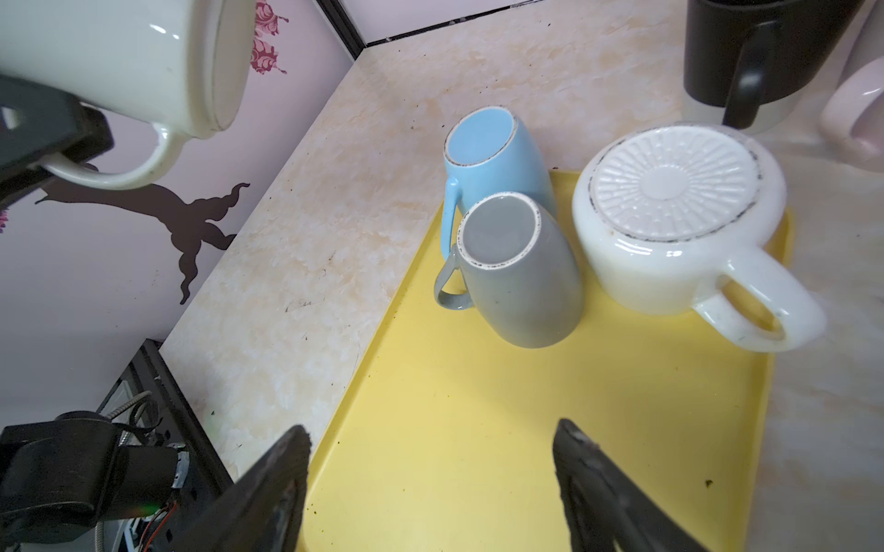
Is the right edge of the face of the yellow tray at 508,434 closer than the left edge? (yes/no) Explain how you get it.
Normal (right, down, forward): (-0.43, -0.43, -0.79)
Result: yes
